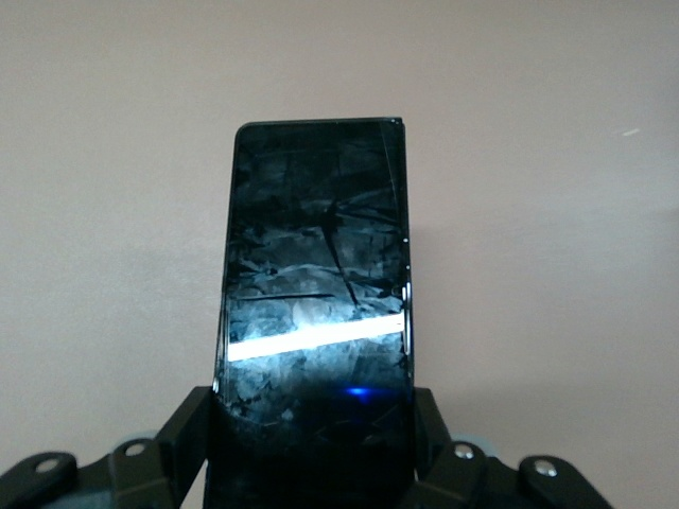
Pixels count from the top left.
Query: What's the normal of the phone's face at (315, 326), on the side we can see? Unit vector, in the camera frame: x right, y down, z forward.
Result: x=-0.06, y=-0.28, z=-0.96
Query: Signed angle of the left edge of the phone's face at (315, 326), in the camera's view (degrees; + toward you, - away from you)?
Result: -7
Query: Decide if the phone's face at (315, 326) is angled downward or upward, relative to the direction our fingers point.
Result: Up.
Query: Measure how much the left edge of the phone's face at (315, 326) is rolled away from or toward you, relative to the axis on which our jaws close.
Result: Away by 4°.
